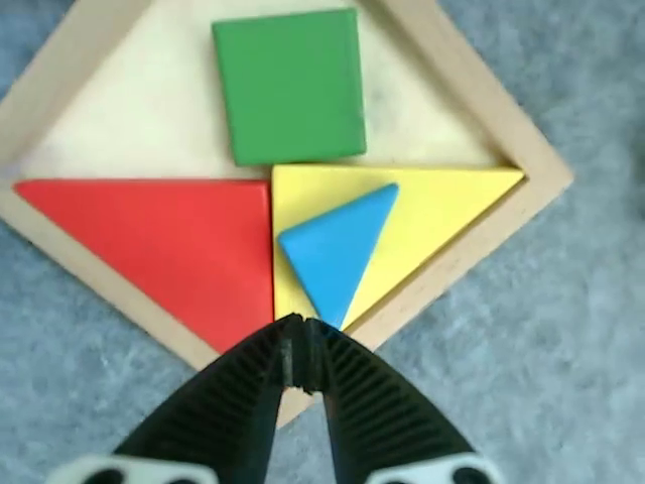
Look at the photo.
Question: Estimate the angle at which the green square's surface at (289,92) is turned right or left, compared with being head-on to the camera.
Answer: left by 5 degrees

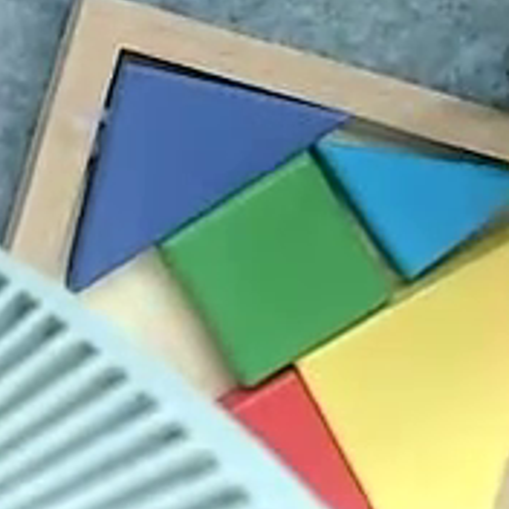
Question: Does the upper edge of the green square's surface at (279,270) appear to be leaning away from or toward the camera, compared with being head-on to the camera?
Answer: toward

